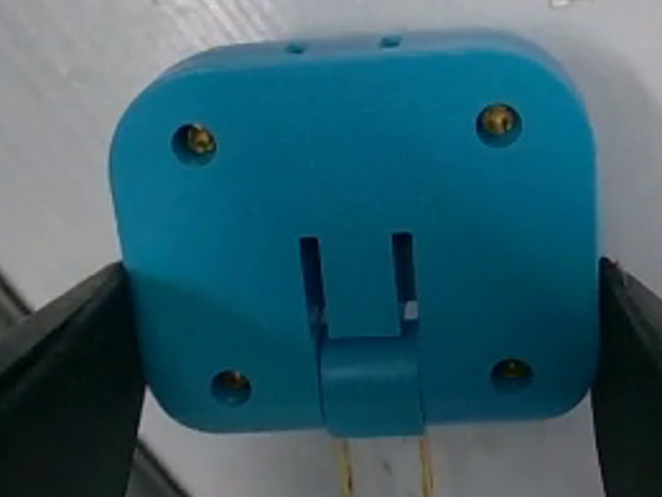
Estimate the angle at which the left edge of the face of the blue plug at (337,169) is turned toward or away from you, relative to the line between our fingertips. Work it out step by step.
Normal (right, down, forward): (-0.10, 0.38, -0.92)
Line between the fingertips: (1.00, 0.00, -0.08)
Result: Away from me by 1°.
